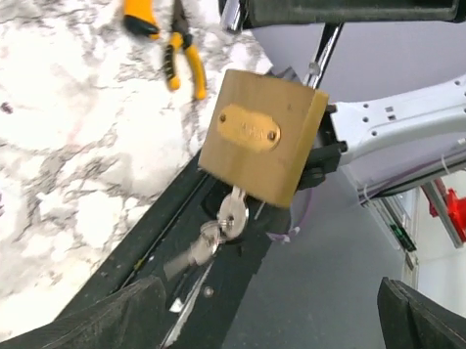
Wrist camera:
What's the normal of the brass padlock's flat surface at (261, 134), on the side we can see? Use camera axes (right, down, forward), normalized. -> [-0.57, -0.12, -0.81]
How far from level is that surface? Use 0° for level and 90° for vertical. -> 82°
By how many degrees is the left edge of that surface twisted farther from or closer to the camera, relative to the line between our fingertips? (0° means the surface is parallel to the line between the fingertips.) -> 27° farther from the camera
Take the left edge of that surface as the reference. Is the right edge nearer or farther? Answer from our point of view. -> Nearer
